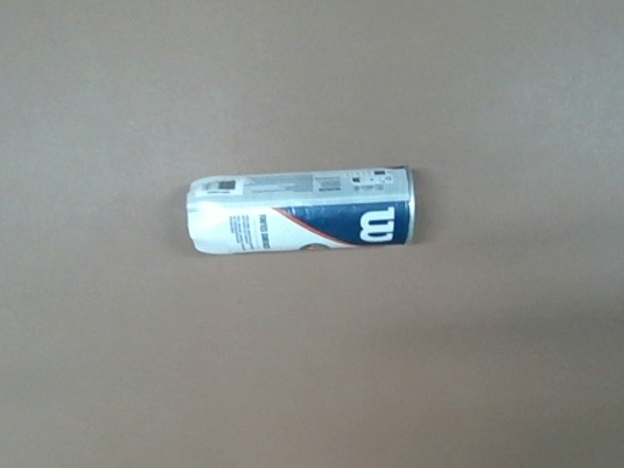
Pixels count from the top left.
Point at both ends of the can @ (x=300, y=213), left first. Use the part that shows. (x=186, y=220) and (x=415, y=206)
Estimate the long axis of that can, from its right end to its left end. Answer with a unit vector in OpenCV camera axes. [-1.00, 0.06, 0.04]
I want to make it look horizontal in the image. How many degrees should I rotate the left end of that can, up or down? Turn it up by 4 deg
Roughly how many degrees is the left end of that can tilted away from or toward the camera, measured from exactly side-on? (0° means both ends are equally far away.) Away from the camera by 3 deg
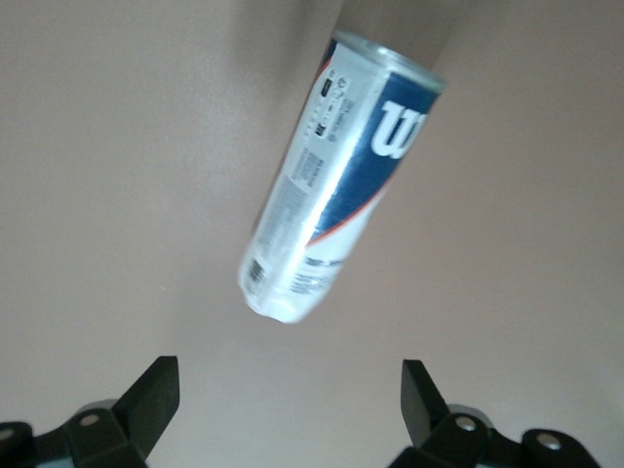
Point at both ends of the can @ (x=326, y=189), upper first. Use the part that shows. (x=393, y=50) and (x=266, y=316)
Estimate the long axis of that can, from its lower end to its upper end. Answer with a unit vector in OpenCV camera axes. [0.38, -0.77, -0.52]
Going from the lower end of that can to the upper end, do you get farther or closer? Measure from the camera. Closer
